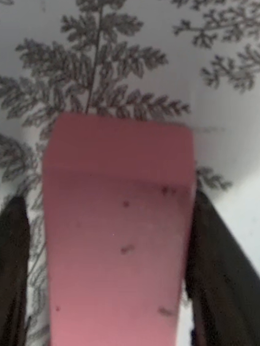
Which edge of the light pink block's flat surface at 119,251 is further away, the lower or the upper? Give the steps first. Normal (right, down, forward): (-0.08, 0.69, -0.72)
Result: The lower edge
